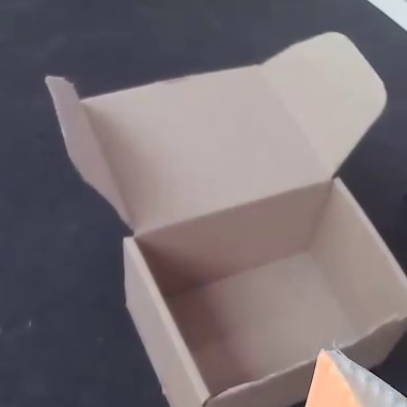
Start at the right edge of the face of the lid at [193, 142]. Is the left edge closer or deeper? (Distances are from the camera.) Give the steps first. Normal (right, down, forward): (0.15, -0.54, -0.83)
Result: Closer.
